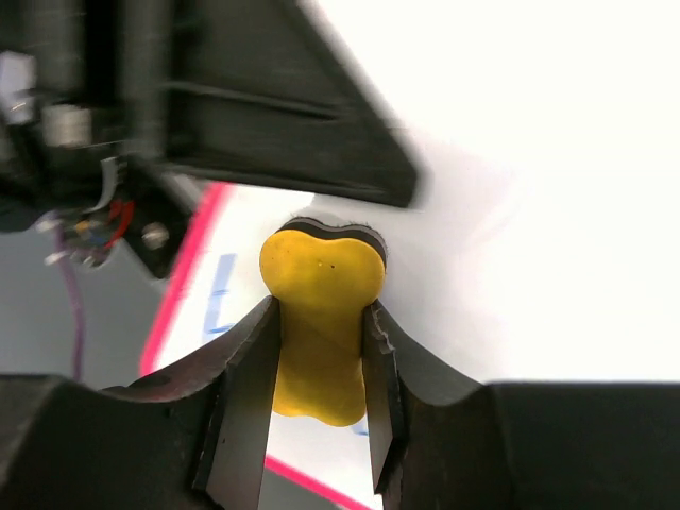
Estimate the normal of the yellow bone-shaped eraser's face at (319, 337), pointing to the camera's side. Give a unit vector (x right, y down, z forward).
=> x=-0.08, y=0.27, z=-0.96
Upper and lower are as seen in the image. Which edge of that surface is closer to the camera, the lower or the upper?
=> The upper edge
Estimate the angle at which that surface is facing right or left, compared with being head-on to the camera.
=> 8° left
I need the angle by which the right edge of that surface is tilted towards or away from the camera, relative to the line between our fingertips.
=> 4° towards the camera
